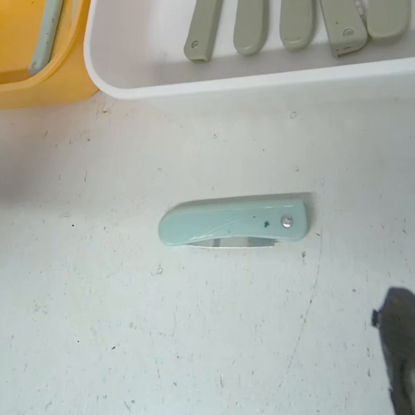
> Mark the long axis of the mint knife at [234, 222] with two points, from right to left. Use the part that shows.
[317, 217] and [157, 228]
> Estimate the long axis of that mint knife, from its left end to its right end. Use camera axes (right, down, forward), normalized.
x=0.92, y=-0.10, z=-0.39
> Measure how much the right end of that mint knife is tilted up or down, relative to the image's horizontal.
4 deg up
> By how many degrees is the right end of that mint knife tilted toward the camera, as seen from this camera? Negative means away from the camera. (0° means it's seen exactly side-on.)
20
